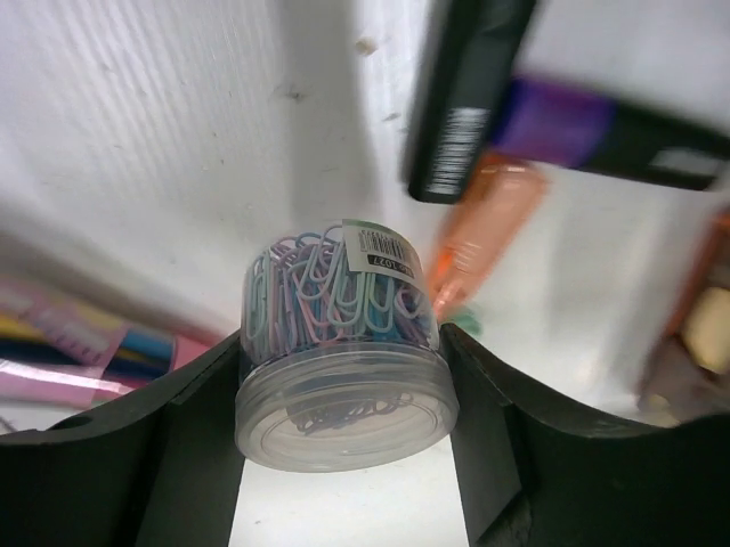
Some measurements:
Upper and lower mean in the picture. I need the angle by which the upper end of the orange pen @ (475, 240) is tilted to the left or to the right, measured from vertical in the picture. 31° right
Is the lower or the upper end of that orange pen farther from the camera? lower
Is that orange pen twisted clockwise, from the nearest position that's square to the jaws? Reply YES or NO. YES
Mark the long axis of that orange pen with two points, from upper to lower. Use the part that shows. (522, 161) and (431, 314)
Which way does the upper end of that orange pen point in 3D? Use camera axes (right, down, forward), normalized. [0.31, -0.72, -0.62]
